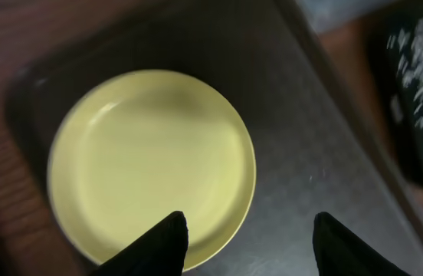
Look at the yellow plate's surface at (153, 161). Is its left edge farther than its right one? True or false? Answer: True
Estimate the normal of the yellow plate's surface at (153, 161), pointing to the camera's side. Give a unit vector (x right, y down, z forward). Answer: x=-0.11, y=-0.06, z=-0.99
